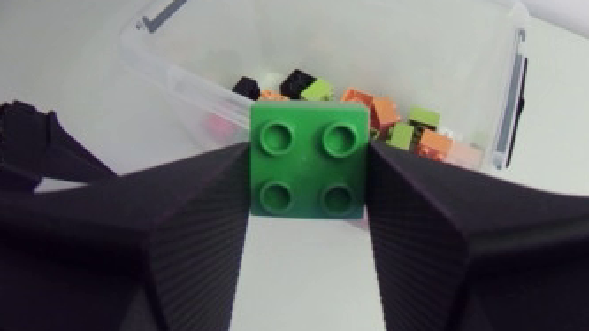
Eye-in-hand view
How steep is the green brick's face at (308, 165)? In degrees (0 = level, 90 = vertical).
43°
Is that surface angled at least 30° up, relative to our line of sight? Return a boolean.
false
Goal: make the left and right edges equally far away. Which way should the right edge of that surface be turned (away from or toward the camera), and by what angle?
turn it away from the camera by 2°
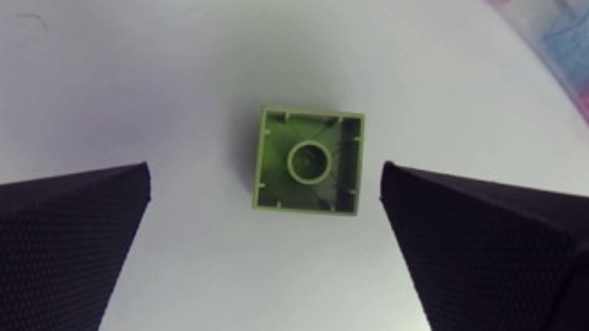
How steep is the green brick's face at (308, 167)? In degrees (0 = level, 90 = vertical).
1°
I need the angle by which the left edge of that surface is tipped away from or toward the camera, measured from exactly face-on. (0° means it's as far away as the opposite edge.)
toward by 4°
